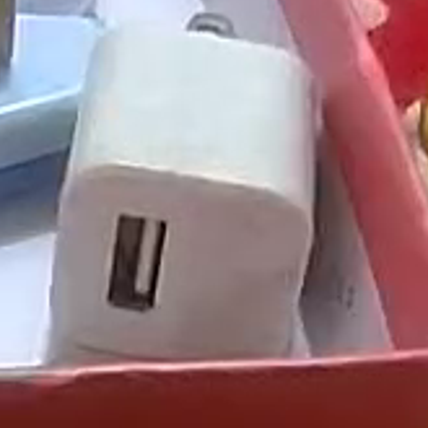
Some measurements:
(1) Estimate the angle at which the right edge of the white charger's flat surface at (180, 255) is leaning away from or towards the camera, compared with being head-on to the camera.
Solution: Towards the camera by 2°
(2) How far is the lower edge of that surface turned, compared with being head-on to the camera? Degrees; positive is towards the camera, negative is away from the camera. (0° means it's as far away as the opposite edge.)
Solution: -32
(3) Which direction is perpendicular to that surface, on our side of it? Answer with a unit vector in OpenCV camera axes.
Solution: [-0.01, 0.50, -0.87]
